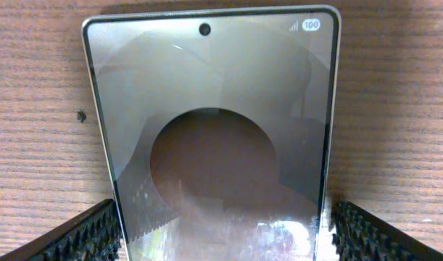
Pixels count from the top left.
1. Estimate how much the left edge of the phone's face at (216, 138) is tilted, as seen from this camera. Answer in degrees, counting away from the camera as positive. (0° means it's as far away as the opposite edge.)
6
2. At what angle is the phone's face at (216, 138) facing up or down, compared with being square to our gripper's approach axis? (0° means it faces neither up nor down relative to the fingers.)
6° up
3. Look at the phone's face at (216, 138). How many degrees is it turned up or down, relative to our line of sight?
22° down
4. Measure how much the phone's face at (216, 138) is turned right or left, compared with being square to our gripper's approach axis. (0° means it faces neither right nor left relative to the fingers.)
2° left
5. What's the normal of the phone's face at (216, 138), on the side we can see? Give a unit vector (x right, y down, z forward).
[-0.08, 0.33, -0.94]
